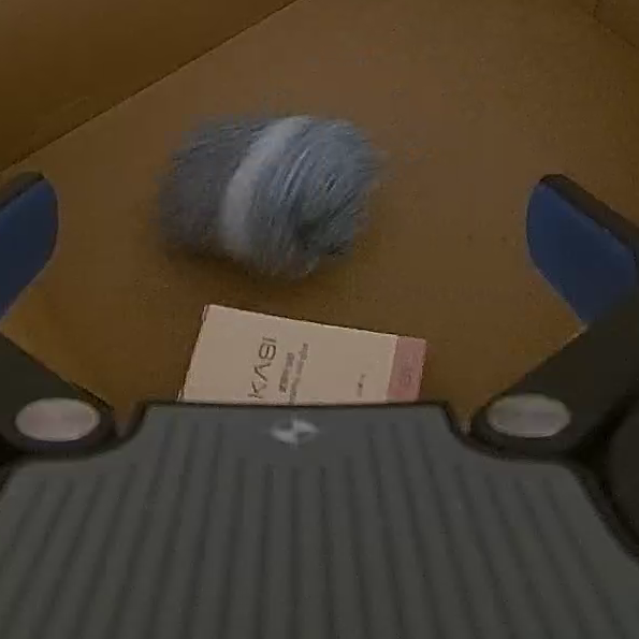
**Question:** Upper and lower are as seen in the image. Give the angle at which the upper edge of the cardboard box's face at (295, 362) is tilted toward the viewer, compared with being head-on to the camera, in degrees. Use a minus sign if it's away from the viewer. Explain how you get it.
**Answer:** Normal (right, down, forward): (-0.04, -0.35, -0.93)
Result: -18

